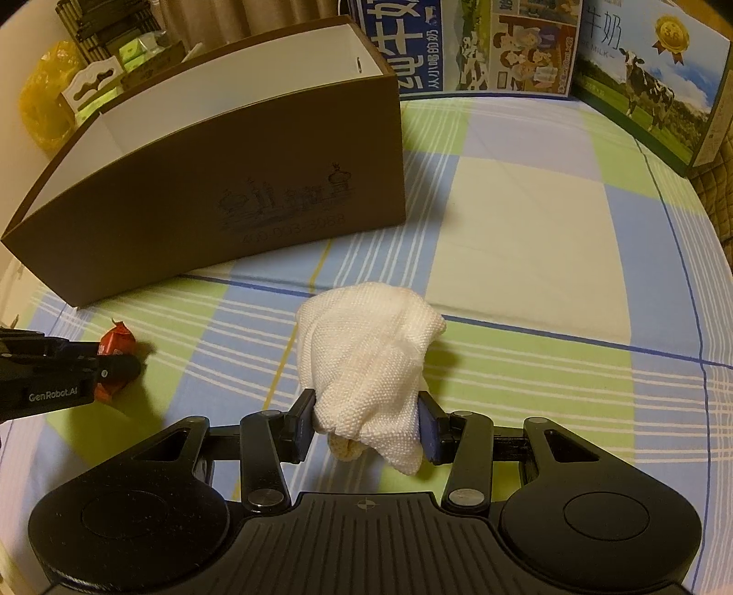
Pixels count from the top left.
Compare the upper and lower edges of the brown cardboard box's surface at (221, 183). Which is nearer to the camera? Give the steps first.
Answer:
Normal (right, down, forward): (0.15, 0.83, -0.54)
Result: upper
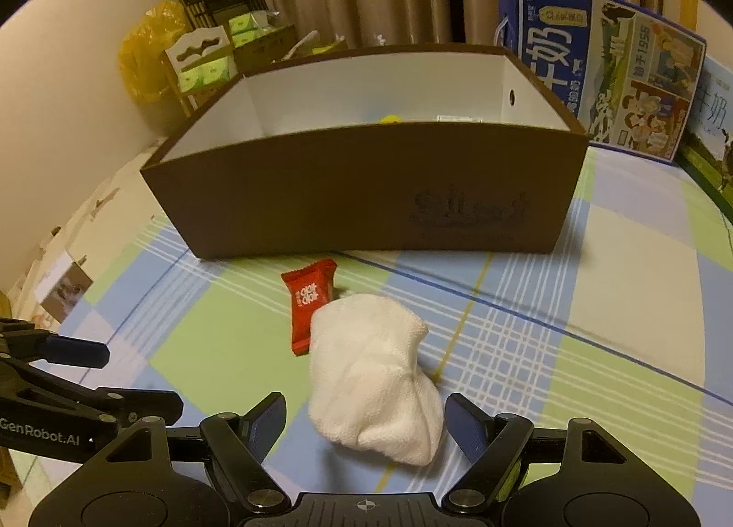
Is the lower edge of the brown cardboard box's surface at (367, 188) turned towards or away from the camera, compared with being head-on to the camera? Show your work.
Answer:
Normal (right, down, forward): (-0.09, 0.76, -0.64)
Result: away
